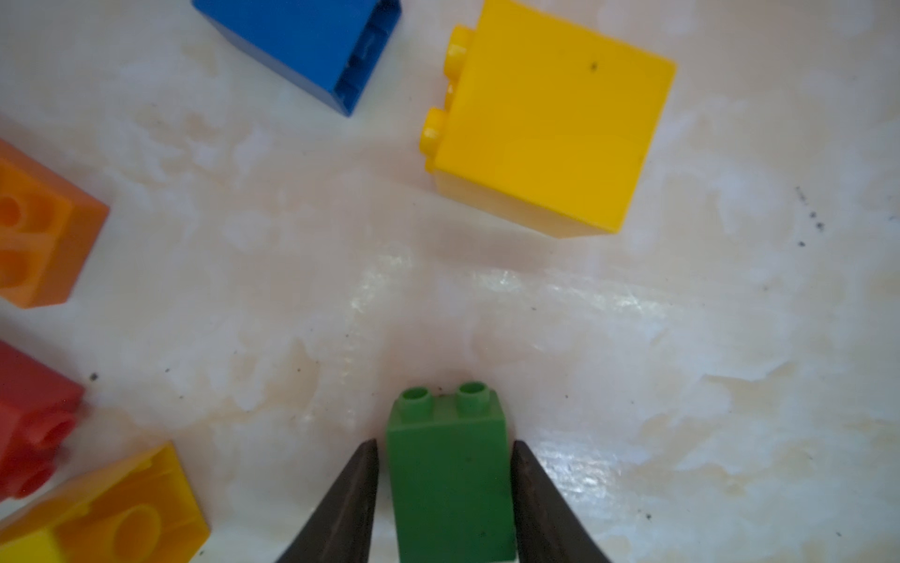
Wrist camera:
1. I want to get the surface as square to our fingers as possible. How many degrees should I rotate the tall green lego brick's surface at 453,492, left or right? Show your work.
Normal (right, down, forward): x=0.04, y=0.06, z=-1.00
Fingers: x=-0.02, y=-0.47, z=0.88
Result: Turn it 1 degree left.
